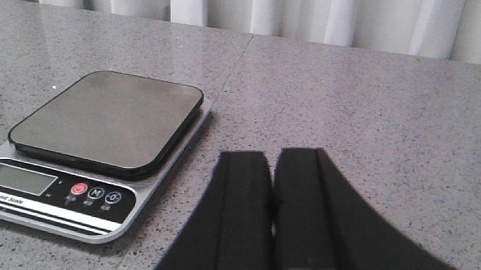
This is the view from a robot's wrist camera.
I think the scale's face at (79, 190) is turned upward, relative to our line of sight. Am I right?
yep
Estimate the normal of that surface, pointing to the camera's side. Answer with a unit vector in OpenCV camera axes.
(0.04, -0.74, -0.67)
